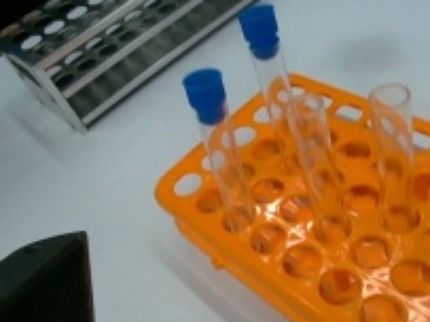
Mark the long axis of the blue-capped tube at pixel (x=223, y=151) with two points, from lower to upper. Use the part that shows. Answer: (x=245, y=229) and (x=199, y=69)
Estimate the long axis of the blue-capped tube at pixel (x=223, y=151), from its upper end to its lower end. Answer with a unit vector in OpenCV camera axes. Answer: (0.23, 0.77, 0.60)
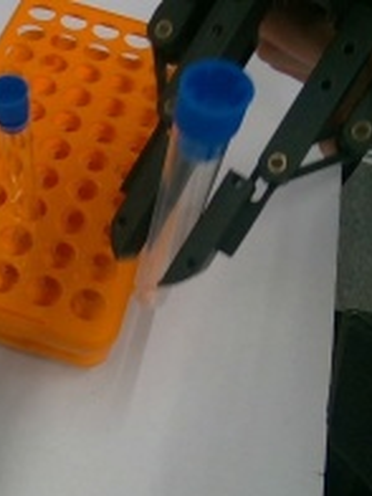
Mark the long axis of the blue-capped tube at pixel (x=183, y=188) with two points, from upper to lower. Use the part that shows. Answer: (x=227, y=61) and (x=144, y=303)
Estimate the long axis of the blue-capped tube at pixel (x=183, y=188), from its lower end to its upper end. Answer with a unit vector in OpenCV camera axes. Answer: (0.20, -0.48, -0.86)
